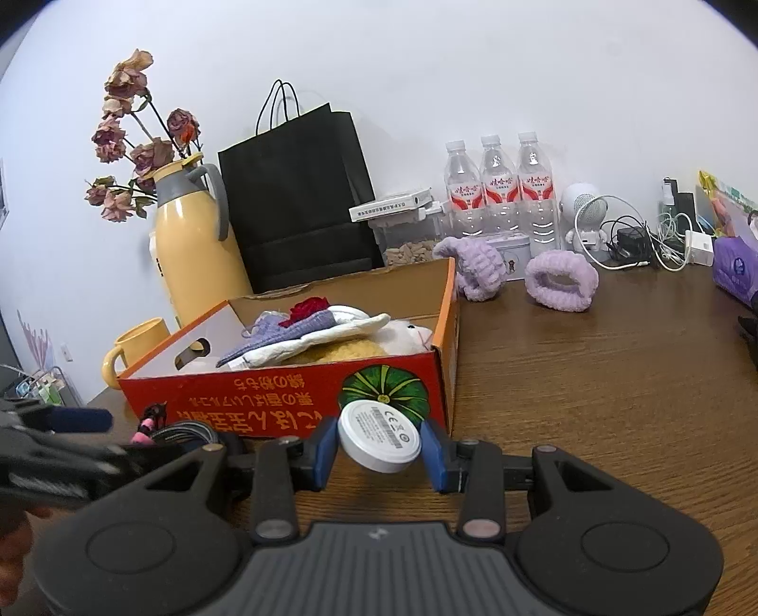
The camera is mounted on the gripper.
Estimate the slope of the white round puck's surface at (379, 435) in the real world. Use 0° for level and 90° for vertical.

30°.

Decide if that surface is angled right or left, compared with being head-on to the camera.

Right.

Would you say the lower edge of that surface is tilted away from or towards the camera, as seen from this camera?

Towards the camera.

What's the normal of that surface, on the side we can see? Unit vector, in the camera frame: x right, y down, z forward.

x=0.29, y=-0.90, z=-0.32

